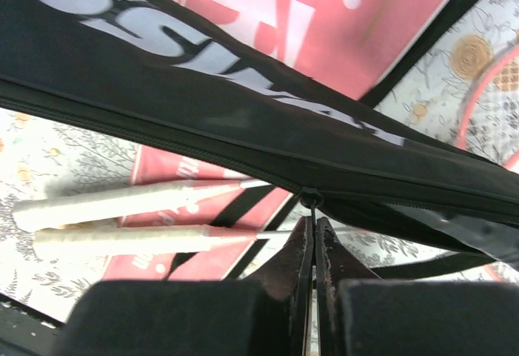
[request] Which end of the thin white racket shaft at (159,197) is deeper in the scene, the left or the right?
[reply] the left end
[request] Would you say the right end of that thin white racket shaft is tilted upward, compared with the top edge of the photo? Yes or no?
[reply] yes
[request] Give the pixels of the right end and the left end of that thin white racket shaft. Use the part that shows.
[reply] (267,180) and (13,219)
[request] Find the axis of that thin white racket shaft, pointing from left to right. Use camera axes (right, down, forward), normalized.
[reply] x=0.98, y=-0.15, z=-0.14
